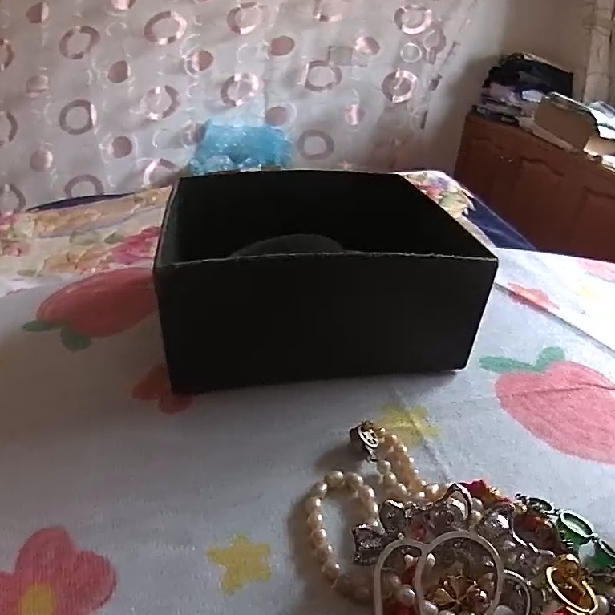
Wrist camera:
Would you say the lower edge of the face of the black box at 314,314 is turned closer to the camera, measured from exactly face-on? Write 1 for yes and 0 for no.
0
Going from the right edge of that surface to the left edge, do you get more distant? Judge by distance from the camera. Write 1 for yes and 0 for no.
0
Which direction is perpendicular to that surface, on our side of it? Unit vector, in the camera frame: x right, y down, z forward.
[0.18, 0.50, -0.84]
